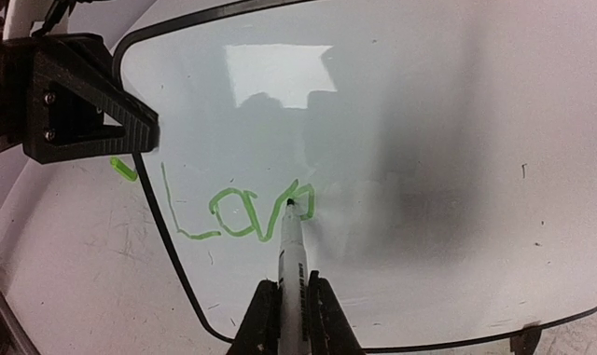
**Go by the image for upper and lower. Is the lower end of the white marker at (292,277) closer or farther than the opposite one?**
closer

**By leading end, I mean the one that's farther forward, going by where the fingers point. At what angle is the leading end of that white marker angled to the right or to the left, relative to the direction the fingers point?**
1 degree to the left

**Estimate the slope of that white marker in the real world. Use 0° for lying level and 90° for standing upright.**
38 degrees

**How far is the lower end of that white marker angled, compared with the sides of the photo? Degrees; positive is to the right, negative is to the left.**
2

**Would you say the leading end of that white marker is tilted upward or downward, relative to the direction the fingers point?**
downward

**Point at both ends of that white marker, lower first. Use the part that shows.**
(295,354) and (289,199)

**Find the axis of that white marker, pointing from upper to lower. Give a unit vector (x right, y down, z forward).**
x=0.04, y=0.35, z=-0.94

